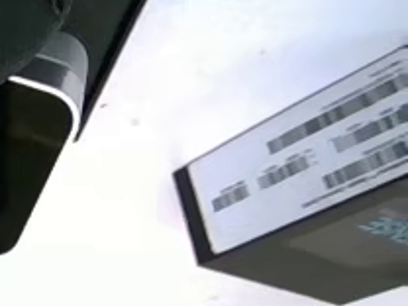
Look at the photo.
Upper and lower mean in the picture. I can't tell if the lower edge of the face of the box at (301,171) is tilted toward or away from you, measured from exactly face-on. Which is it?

Toward

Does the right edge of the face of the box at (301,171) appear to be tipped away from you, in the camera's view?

No

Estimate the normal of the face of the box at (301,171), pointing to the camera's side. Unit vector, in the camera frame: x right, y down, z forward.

x=-0.58, y=-0.21, z=-0.79

